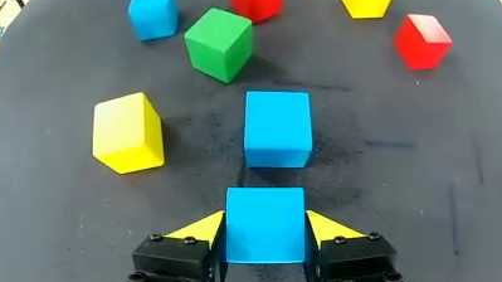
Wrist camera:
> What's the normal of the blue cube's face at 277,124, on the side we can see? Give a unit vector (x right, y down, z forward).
[-0.04, -0.35, -0.94]
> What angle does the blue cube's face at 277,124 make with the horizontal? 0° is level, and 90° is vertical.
2°.
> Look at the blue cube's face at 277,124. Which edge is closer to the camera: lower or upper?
Lower.
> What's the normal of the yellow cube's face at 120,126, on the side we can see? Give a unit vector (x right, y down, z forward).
[-0.01, -0.37, -0.93]
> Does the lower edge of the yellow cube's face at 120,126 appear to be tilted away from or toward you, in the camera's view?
Toward.
